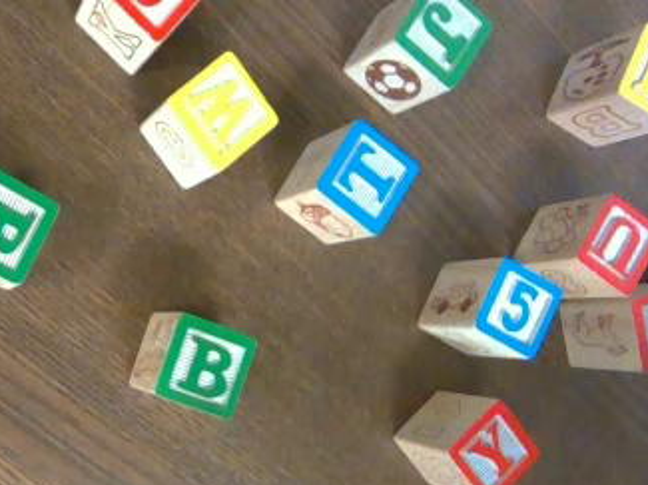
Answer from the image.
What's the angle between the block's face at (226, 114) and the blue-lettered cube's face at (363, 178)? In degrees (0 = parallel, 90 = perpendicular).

3°.

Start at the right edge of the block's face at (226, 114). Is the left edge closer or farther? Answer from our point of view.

Closer.

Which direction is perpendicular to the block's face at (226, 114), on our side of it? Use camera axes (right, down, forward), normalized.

x=0.50, y=-0.06, z=-0.86

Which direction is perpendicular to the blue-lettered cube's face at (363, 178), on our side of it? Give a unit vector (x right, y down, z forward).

x=0.53, y=-0.09, z=-0.84

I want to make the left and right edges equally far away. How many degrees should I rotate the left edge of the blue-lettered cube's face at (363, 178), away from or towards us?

Turn it 35° away from us.

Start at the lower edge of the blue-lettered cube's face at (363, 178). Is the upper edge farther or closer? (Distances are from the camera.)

Farther.

